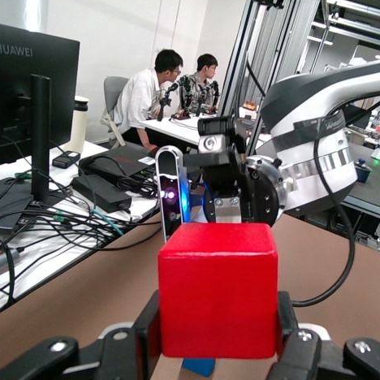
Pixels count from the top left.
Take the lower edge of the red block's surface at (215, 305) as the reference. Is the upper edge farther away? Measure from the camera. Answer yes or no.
No.
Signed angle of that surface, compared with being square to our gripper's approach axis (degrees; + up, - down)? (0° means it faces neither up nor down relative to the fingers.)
-2
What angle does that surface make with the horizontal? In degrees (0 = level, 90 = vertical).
78 degrees.
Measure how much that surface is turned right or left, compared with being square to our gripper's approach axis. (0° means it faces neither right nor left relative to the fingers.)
0 degrees.
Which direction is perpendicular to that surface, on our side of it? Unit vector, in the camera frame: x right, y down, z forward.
x=-0.15, y=0.13, z=-0.98
